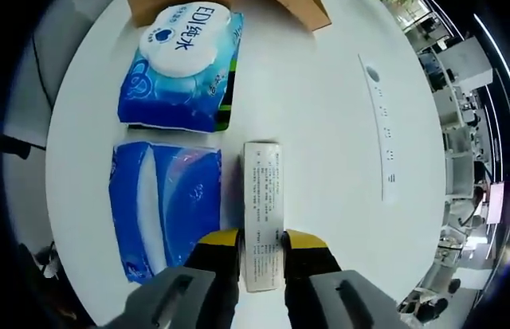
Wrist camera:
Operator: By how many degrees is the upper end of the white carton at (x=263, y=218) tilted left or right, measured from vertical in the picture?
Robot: 0 deg
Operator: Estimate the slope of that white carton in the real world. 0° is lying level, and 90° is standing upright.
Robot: 10 deg
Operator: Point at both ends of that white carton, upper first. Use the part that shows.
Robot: (x=262, y=142) and (x=263, y=292)
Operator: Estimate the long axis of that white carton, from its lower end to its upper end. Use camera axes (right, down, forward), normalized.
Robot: x=0.01, y=-0.97, z=0.24
